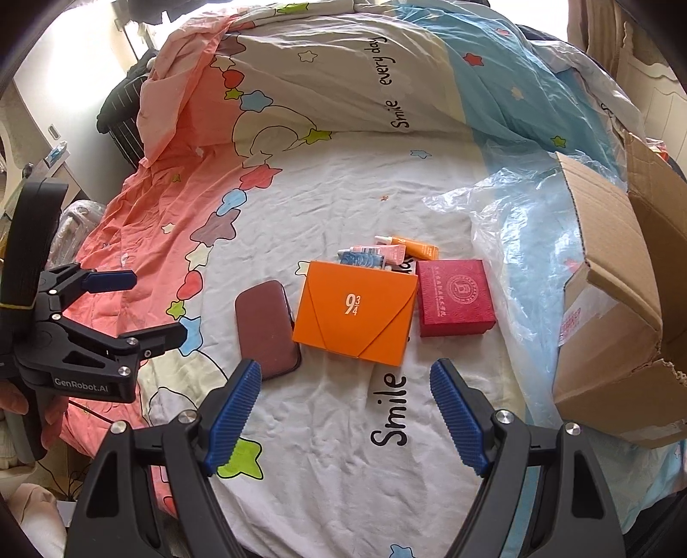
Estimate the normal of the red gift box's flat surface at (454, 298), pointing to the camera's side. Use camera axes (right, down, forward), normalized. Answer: x=-0.15, y=-0.52, z=-0.84
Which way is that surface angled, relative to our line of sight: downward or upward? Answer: Up
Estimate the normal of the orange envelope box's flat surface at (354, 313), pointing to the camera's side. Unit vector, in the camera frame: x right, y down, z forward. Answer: x=-0.30, y=-0.26, z=-0.92
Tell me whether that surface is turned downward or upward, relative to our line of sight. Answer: Up
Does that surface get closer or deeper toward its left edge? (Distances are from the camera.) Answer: Deeper
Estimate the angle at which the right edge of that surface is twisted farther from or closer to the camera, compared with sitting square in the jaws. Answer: Closer by 18 deg
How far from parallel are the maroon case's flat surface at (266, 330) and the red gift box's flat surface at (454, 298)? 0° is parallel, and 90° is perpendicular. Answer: 5 deg
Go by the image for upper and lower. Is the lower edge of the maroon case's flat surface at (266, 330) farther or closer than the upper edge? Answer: Closer
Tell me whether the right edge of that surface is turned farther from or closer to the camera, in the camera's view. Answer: Closer
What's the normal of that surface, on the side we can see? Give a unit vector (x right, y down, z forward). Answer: x=-0.23, y=-0.49, z=-0.84
